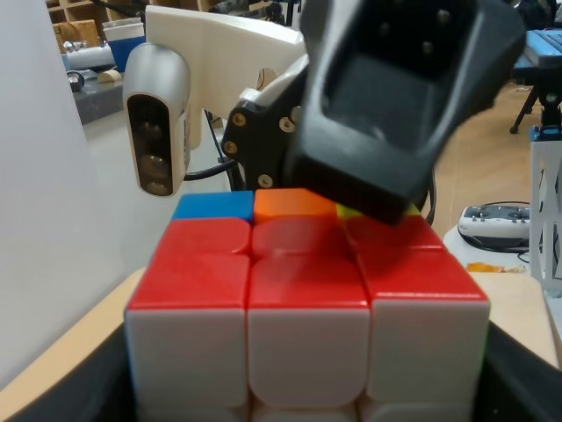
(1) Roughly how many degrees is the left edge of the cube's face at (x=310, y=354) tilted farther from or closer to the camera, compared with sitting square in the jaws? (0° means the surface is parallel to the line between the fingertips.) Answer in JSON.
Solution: {"direction": "none", "degrees": 0}
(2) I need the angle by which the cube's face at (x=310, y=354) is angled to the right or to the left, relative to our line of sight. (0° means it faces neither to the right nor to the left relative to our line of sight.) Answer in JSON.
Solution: {"direction": "right", "degrees": 4}
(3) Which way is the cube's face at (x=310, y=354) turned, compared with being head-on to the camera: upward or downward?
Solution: Down.
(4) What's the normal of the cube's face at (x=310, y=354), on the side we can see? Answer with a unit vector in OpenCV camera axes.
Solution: (0.01, 0.38, -0.92)
